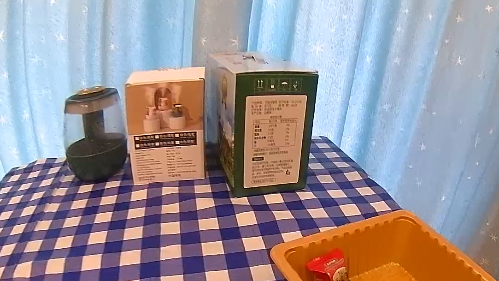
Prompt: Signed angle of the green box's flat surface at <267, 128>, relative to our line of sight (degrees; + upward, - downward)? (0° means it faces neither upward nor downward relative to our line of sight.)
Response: -20

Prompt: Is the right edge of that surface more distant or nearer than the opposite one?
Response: More distant

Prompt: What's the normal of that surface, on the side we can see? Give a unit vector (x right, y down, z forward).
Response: x=0.24, y=0.35, z=-0.91

